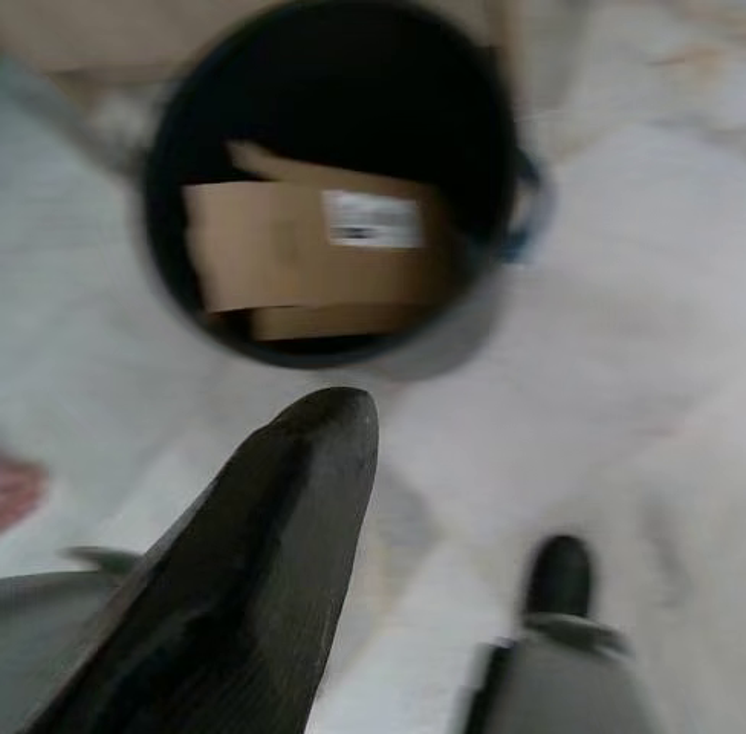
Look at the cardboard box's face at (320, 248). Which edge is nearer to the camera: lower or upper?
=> the lower edge
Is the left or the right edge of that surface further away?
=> the right edge
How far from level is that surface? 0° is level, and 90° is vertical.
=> 50°
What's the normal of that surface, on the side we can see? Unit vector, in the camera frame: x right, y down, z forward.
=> [0.52, -0.08, -0.85]
